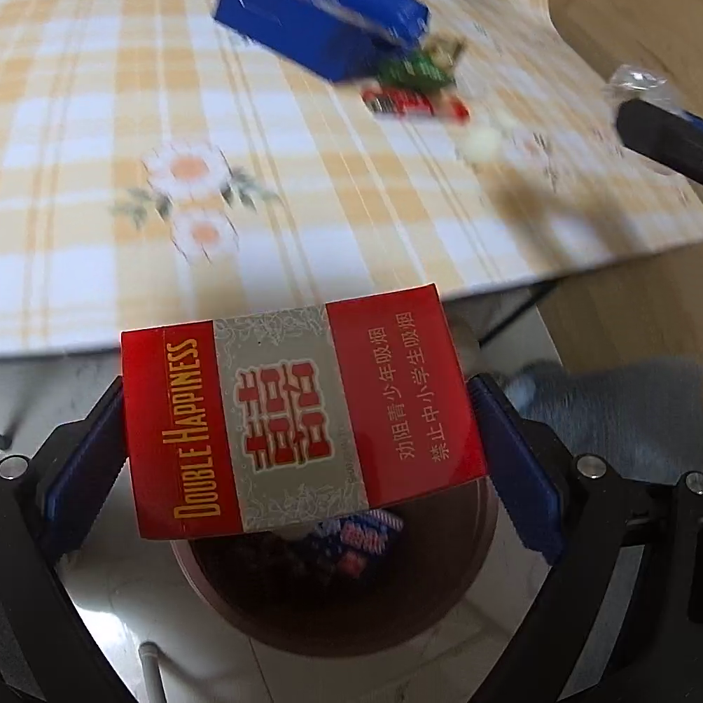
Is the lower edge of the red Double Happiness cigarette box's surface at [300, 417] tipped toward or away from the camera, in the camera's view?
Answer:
Toward
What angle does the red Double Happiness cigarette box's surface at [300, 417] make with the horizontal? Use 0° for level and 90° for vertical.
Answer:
16°
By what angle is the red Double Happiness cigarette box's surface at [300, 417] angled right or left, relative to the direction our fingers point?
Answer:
0°
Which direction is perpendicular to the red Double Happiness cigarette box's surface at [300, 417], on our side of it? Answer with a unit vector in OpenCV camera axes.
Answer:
[0.12, -0.30, -0.95]
